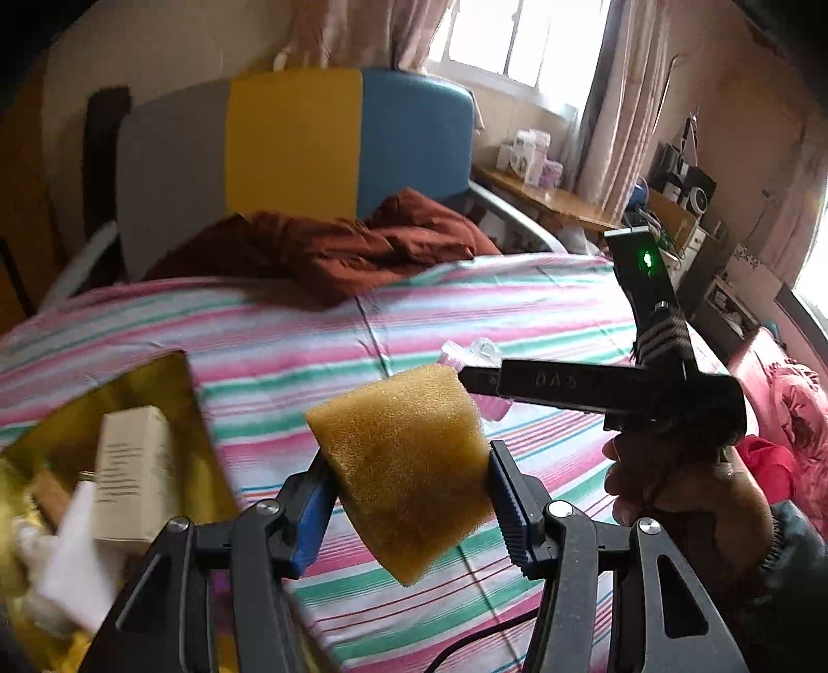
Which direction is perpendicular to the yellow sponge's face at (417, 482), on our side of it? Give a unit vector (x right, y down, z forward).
x=0.32, y=-0.17, z=-0.93

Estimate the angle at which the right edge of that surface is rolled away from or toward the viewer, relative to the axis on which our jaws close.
18 degrees away from the viewer

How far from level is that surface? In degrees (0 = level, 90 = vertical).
39 degrees

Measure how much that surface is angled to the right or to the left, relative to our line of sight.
20 degrees to the right

